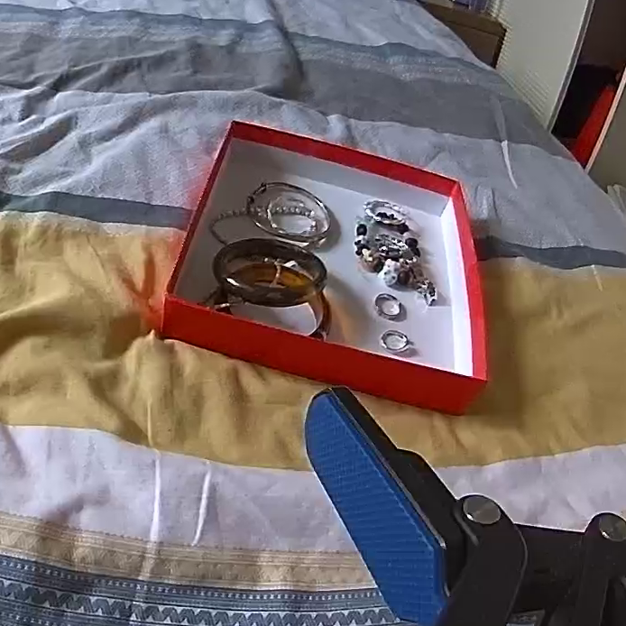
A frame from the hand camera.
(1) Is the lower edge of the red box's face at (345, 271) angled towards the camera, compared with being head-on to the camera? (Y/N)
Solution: Y
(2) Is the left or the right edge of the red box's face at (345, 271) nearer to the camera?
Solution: the left edge
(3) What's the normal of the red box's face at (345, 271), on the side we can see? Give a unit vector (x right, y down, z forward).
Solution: x=0.30, y=-0.62, z=-0.72
